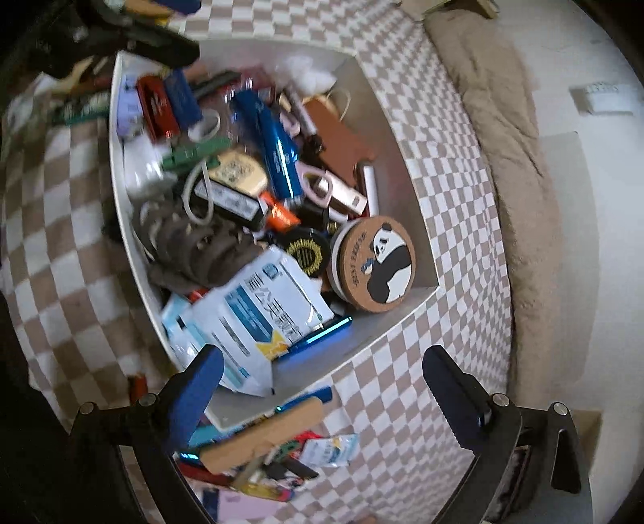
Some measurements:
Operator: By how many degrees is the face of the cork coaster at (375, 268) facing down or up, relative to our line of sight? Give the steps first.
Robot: Normal (right, down, forward): (0.45, 0.01, -0.89)
Result: 3° down
